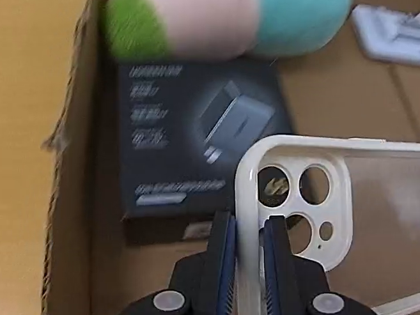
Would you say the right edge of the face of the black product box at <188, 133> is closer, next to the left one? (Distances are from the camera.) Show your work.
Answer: Normal (right, down, forward): x=0.17, y=-0.47, z=-0.87
Result: No.
